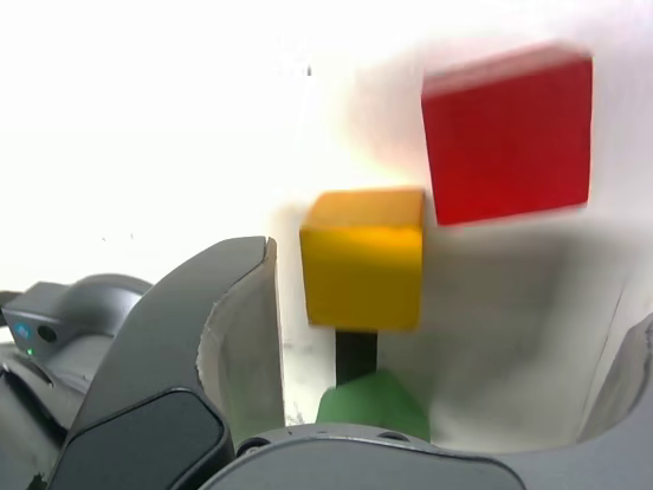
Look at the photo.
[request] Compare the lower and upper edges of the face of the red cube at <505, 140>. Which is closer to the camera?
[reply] The upper edge.
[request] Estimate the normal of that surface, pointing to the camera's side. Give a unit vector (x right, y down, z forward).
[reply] x=-0.20, y=0.43, z=-0.88
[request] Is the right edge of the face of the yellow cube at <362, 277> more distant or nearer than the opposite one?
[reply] Nearer.
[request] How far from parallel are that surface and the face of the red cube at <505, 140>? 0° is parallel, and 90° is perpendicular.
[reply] 1°.
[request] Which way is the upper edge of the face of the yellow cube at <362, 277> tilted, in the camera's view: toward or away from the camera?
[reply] Toward the camera.
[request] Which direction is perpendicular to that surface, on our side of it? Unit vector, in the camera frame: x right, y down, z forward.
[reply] x=-0.19, y=0.43, z=-0.88
